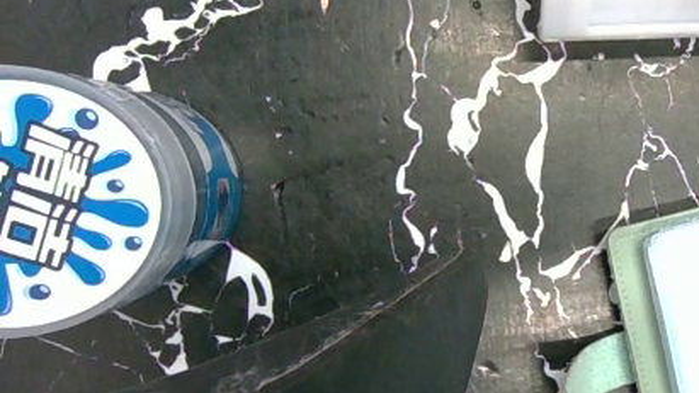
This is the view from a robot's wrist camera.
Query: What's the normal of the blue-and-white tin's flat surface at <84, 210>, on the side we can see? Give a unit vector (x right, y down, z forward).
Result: [-0.08, 0.00, -1.00]
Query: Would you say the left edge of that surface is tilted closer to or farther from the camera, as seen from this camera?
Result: Farther from the camera
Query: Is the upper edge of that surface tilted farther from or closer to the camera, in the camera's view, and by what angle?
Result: 1 degree closer to the camera
